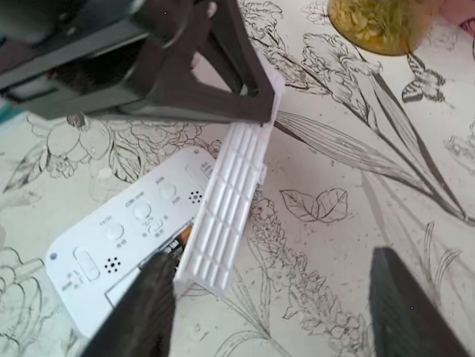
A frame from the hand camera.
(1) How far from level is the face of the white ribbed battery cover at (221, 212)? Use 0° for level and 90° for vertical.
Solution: 47 degrees
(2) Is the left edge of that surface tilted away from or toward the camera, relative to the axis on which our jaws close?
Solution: toward the camera
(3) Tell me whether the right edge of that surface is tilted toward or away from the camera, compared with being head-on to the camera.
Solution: away from the camera
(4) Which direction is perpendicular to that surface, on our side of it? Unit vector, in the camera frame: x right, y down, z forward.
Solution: [0.72, -0.01, -0.70]
